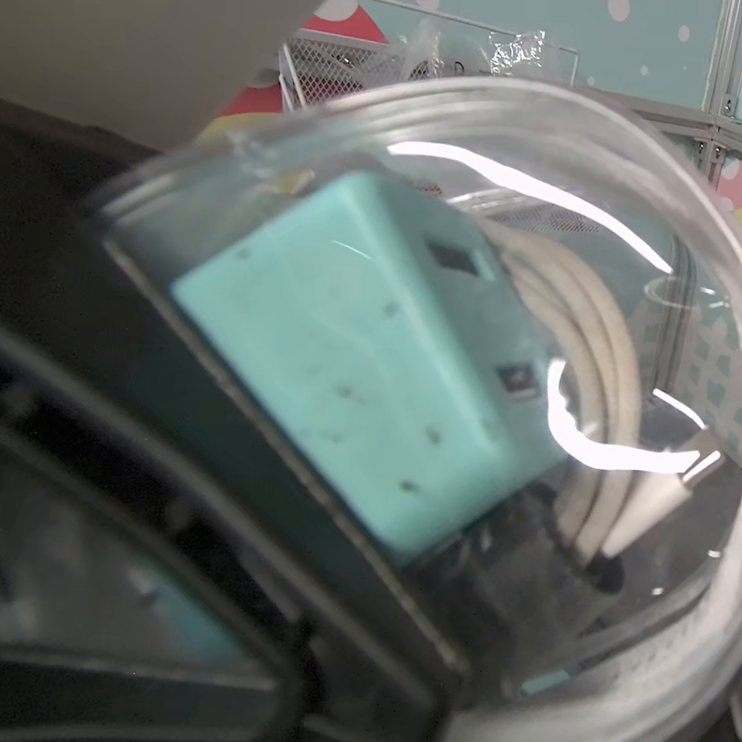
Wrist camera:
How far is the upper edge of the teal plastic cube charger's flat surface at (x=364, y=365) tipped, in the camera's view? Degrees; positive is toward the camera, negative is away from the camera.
0
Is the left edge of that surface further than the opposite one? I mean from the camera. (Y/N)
Y
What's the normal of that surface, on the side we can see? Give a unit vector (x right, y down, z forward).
(-0.56, 0.01, -0.83)
